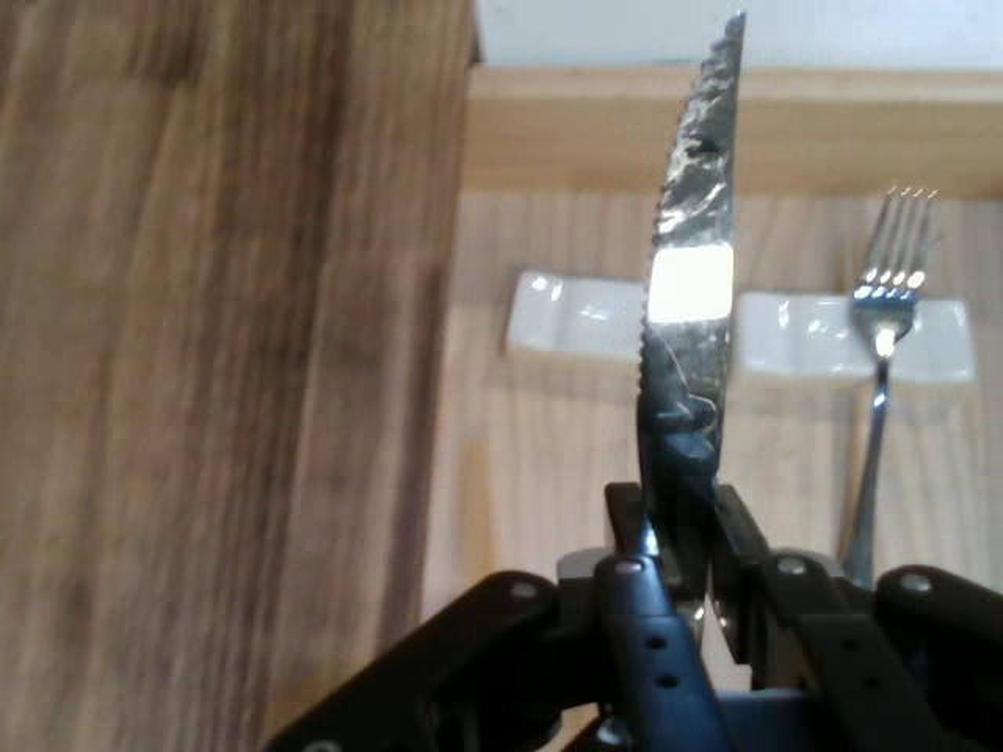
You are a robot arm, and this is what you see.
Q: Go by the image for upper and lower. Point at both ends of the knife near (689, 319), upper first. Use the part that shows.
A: (713, 13) and (669, 609)
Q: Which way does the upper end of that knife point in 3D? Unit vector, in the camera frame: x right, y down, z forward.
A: (0.05, -0.99, -0.14)
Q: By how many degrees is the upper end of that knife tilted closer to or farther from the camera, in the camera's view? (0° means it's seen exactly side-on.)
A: closer to the camera by 4°
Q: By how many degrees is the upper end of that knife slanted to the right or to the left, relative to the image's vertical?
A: to the right by 4°
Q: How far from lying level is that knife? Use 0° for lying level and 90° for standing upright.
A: 23°
